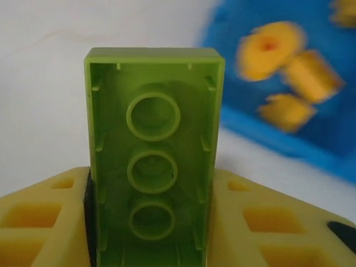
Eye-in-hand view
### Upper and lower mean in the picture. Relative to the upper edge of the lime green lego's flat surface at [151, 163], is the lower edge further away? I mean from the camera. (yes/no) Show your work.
Normal (right, down, forward): (0.08, 0.35, -0.93)
Result: yes

